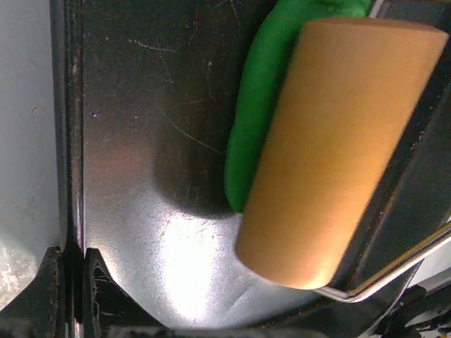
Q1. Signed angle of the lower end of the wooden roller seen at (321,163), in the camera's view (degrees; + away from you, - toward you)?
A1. 17

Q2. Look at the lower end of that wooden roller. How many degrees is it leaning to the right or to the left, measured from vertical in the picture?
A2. 21 degrees left

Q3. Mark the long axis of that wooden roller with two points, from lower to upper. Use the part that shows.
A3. (275,282) and (378,19)

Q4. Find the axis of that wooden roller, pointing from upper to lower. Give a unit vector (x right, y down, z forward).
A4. [-0.22, 0.92, 0.32]

